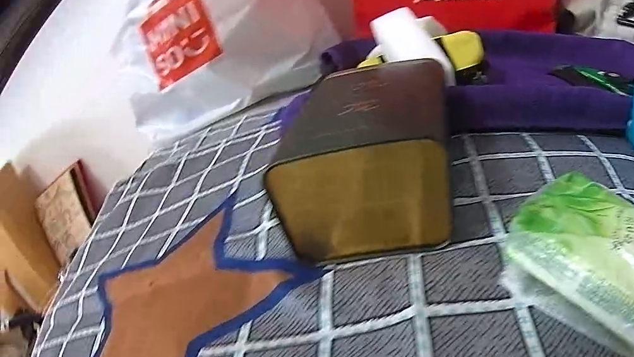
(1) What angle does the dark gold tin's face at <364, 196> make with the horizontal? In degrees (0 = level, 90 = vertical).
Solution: 89°.
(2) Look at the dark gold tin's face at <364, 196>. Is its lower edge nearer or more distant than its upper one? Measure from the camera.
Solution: More distant.
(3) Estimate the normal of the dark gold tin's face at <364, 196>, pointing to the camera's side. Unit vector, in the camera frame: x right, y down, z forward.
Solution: x=-0.18, y=0.56, z=-0.81
